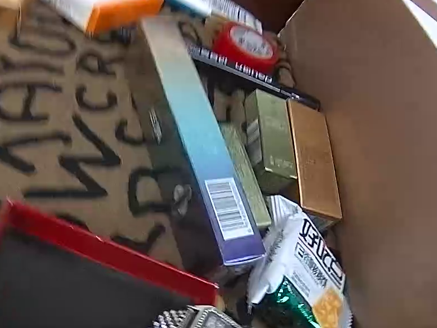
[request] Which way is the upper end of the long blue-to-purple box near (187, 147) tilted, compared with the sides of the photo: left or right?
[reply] left
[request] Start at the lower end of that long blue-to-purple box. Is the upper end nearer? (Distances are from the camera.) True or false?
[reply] false
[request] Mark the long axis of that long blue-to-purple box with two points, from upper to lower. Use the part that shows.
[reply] (144, 18) and (228, 277)
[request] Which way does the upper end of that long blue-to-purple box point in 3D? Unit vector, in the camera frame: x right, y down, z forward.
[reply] [-0.30, -0.88, 0.37]
